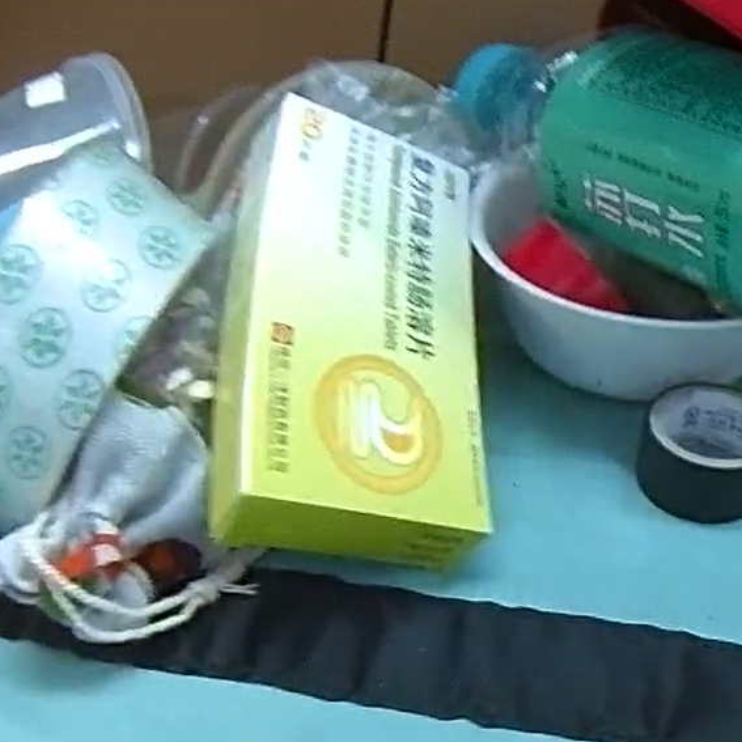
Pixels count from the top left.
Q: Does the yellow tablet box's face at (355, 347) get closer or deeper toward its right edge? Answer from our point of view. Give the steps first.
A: Normal (right, down, forward): [0.48, -0.52, -0.71]
Result: Deeper
